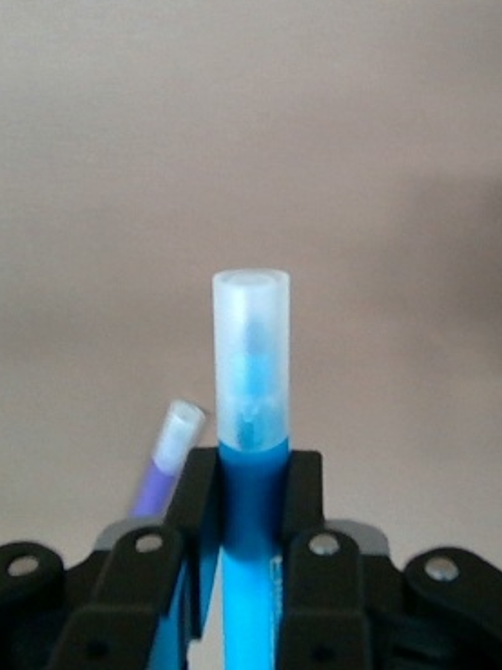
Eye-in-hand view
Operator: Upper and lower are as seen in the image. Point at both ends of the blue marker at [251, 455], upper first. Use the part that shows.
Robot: [252, 270] and [251, 669]
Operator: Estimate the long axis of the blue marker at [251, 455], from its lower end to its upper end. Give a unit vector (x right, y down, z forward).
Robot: x=0.00, y=-0.97, z=-0.26
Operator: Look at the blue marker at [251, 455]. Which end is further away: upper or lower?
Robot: the lower end
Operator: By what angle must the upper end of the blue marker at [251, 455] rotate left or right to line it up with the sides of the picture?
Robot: 0°
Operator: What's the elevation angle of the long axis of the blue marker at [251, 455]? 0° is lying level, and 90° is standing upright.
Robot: 16°
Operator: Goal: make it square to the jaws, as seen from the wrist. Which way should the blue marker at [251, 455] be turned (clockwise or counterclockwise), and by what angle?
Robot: turn it counterclockwise by 1°
